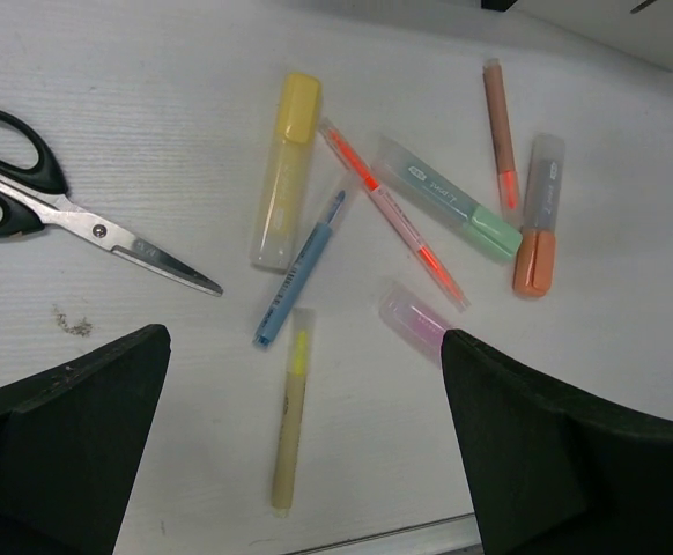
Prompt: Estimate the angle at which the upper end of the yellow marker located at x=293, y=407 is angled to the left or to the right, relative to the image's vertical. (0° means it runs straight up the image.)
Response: 7 degrees to the right.

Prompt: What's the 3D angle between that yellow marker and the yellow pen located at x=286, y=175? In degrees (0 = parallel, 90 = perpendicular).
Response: 7 degrees.

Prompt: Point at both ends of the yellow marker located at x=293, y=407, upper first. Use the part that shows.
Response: x=305, y=308 and x=279, y=516

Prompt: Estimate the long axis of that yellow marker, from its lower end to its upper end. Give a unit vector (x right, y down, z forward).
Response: (0.12, -0.98, 0.14)

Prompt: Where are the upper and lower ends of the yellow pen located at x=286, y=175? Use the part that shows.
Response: x=308, y=75 and x=267, y=268

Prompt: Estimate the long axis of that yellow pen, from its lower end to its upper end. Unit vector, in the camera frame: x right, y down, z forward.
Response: (0.20, -0.98, 0.04)

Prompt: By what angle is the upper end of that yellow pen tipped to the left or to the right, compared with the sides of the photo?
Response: 12 degrees to the right.

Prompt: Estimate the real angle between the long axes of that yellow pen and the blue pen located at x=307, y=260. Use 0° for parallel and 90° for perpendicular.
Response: 22 degrees.

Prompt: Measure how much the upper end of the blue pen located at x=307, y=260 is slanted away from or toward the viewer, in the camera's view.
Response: 18 degrees away from the viewer.

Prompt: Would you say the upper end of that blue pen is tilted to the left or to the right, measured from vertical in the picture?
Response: To the right.

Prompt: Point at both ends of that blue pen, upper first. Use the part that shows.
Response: x=356, y=174 and x=259, y=345

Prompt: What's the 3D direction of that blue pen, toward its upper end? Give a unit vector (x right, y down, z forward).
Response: (0.45, -0.84, 0.29)

